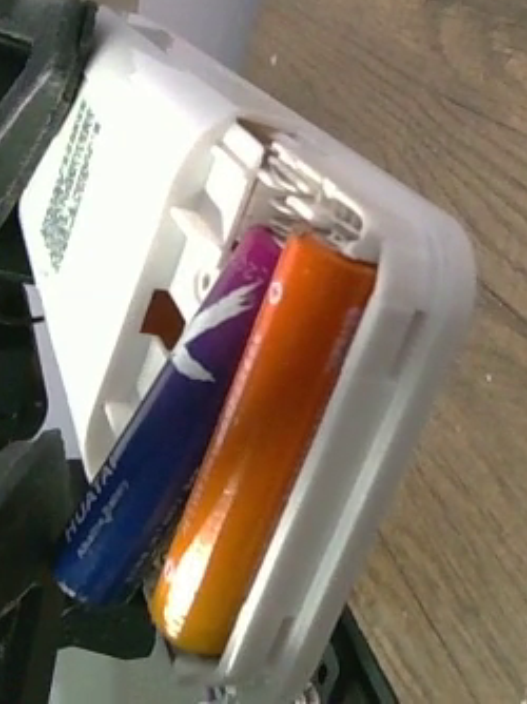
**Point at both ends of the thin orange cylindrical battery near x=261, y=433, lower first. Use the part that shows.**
x=179, y=649 and x=332, y=243

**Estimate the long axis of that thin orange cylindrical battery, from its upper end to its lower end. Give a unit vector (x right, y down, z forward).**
x=-0.33, y=0.88, z=0.35

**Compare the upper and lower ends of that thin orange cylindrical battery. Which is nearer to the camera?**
the upper end

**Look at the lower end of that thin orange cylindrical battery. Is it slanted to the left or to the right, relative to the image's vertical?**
to the left

